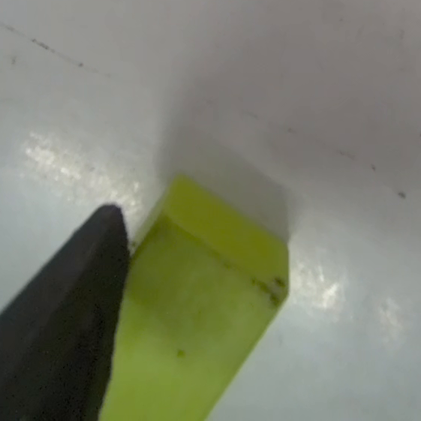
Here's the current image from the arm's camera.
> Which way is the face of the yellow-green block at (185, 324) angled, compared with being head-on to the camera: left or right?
left
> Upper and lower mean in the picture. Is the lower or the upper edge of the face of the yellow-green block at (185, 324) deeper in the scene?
lower
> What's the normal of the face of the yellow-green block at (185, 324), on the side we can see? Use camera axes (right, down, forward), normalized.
x=-0.11, y=0.49, z=-0.86
